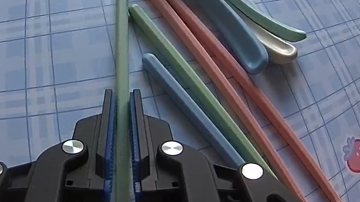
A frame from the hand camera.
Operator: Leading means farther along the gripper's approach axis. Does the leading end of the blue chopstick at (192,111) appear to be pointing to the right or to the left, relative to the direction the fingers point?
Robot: To the left
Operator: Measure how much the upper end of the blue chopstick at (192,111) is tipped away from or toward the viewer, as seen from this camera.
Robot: Away from the viewer by 4°
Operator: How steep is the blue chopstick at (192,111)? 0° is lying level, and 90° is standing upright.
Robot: 0°
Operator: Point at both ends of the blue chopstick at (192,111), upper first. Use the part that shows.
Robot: (143,54) and (240,166)
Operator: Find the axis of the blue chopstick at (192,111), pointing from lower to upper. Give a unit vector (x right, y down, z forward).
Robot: (-0.65, -0.75, 0.13)
